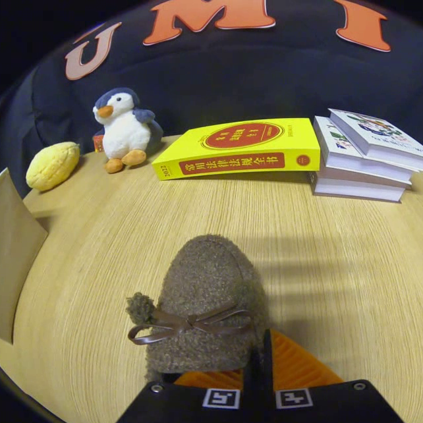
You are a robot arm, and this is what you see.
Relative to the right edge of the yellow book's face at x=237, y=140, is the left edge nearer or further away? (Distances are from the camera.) further away
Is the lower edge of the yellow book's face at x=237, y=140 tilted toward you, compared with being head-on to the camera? yes
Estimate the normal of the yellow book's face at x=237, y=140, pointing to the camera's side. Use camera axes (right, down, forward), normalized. [-0.29, -0.71, -0.65]
